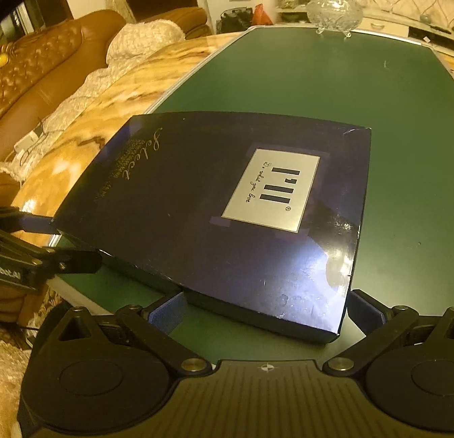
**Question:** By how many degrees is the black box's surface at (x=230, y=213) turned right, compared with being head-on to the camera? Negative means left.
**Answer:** -18

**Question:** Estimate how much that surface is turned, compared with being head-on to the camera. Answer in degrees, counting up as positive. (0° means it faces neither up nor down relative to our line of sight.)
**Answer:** 33

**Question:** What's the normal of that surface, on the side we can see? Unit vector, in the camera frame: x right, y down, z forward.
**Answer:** [-0.27, -0.50, -0.82]

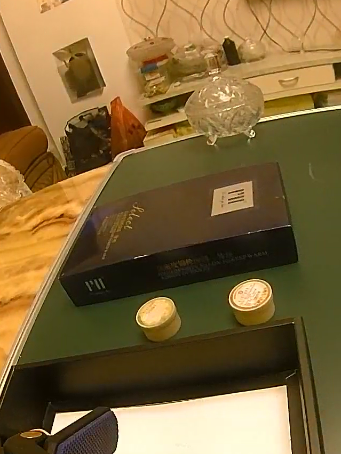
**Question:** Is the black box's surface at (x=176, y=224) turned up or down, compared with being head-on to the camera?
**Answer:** up

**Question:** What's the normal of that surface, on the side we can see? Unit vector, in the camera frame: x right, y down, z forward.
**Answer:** [-0.33, -0.81, -0.49]

